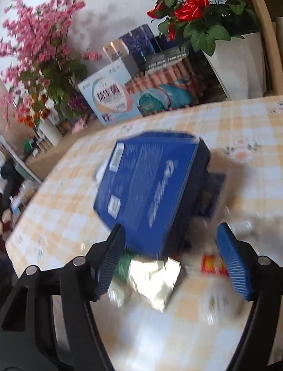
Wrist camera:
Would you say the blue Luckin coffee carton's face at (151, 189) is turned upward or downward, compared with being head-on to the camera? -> Upward.
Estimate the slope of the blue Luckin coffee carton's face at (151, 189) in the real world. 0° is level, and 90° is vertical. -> 28 degrees.
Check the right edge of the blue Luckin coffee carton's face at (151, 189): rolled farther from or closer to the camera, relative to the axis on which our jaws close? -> Closer to the camera.
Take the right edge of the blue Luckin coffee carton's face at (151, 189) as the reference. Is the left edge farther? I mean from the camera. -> Yes.
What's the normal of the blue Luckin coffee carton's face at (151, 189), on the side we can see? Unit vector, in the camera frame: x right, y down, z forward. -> [-0.76, -0.24, -0.60]
